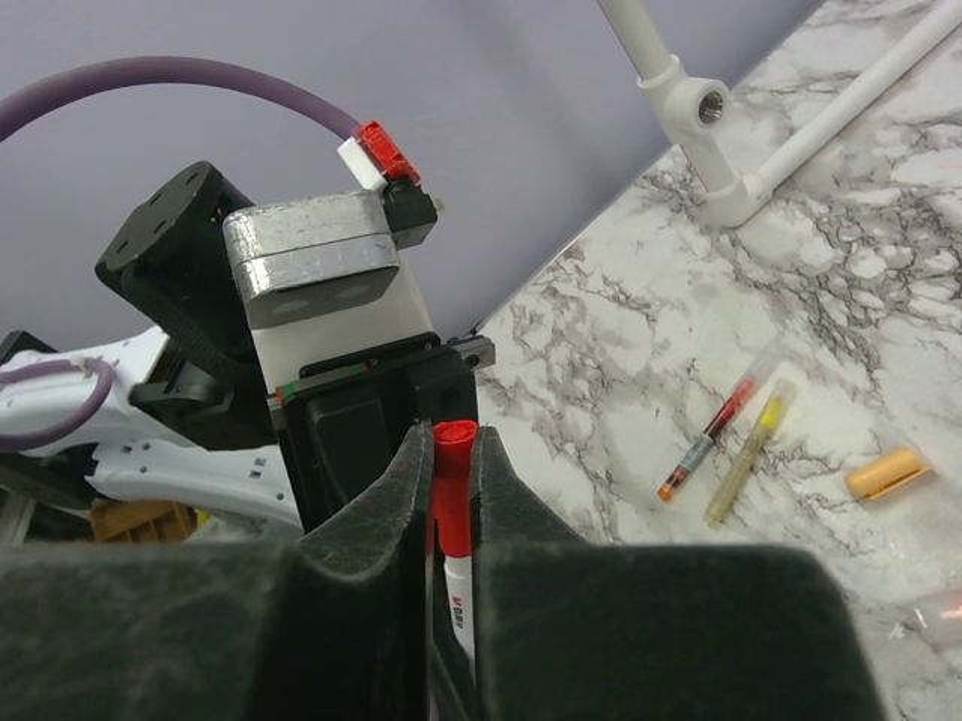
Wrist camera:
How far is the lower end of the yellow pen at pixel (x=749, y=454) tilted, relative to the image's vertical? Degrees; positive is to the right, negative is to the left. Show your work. Ends: lower (x=708, y=525); upper (x=790, y=382)
Result: -30
